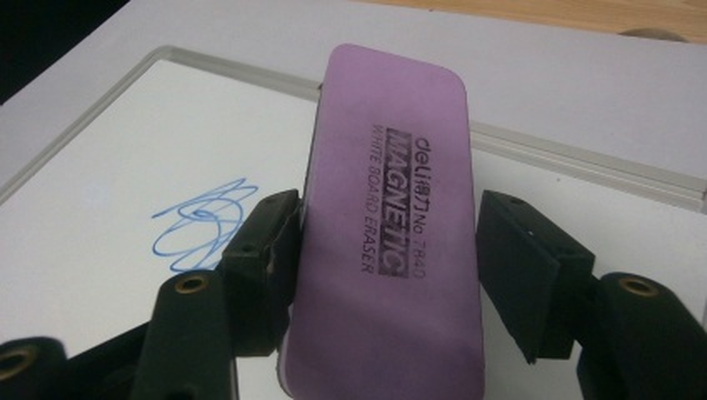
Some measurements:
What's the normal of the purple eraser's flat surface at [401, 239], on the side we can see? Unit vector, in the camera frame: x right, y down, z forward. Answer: (0.13, -0.39, -0.91)
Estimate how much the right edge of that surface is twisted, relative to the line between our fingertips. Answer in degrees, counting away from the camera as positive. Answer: 7
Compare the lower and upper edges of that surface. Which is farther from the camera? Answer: The upper edge
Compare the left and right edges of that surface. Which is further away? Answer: The right edge
